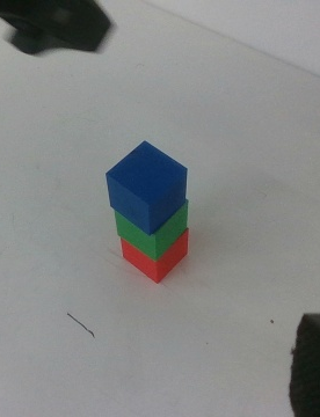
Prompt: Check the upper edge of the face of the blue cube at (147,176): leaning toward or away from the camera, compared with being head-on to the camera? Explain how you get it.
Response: Normal (right, down, forward): x=-0.04, y=-0.52, z=-0.86
Result: Away

